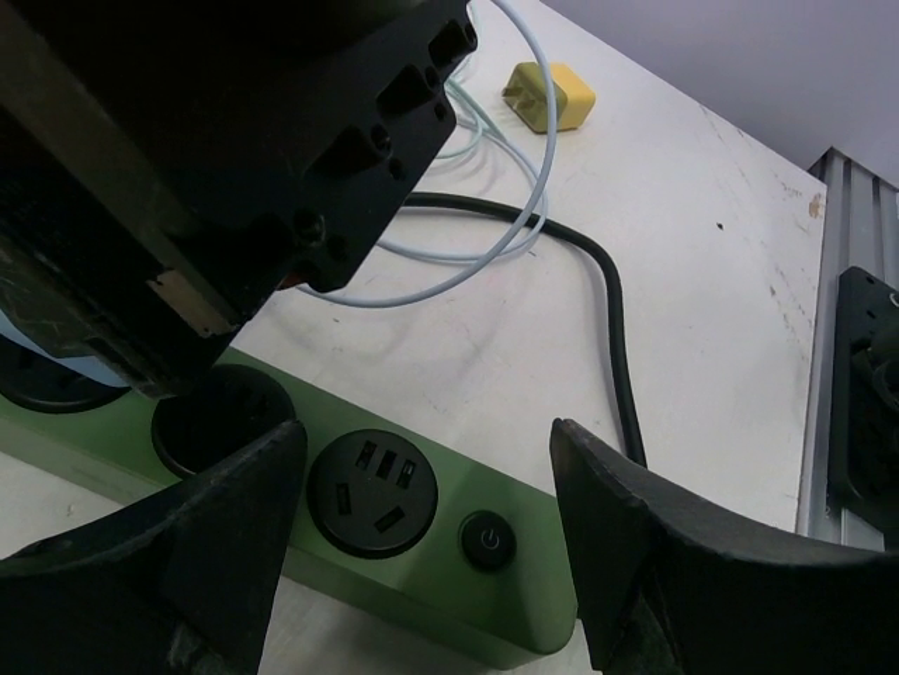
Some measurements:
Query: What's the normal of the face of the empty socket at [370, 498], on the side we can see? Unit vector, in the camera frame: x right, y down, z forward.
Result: (0.29, -0.59, -0.76)
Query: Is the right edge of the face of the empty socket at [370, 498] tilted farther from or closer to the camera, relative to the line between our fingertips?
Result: farther
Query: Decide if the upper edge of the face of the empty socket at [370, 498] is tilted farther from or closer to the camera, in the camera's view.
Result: farther
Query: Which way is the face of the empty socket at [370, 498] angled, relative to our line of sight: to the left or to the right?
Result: right
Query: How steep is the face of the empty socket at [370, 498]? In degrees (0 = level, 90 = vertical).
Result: 2 degrees
